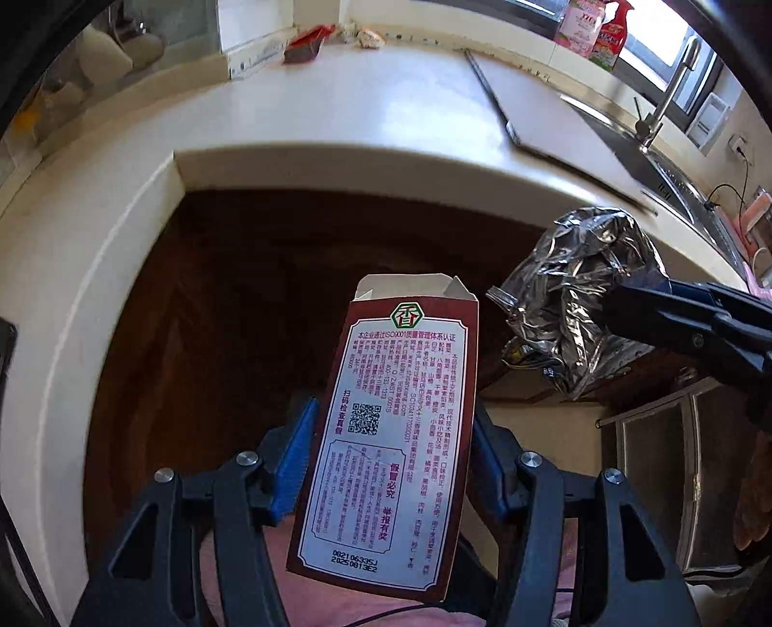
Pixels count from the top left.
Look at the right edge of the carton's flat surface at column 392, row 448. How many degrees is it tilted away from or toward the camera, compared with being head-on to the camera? 8° toward the camera
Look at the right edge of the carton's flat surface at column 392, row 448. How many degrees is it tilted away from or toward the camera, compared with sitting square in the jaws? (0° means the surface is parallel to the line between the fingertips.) 10° toward the camera
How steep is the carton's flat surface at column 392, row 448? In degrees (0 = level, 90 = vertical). 16°
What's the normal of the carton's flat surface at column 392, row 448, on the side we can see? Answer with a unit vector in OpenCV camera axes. (-0.16, -0.51, -0.84)
